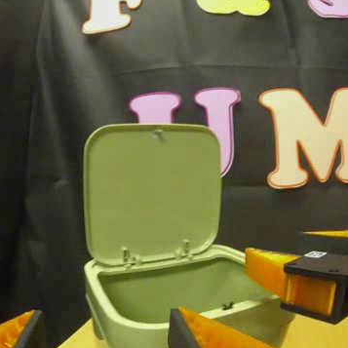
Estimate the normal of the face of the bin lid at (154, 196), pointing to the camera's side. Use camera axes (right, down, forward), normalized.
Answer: (0.41, 0.15, -0.90)
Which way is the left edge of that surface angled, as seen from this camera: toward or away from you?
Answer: Toward me
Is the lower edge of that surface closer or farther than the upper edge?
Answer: Farther
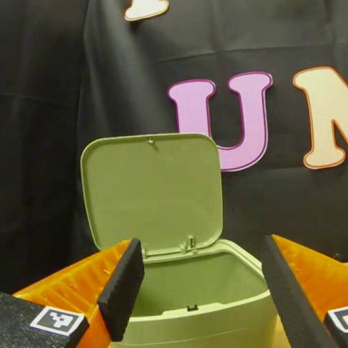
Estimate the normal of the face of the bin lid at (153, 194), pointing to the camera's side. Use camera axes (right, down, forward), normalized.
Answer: (0.18, 0.26, -0.95)
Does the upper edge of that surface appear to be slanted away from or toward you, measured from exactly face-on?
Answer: Toward me
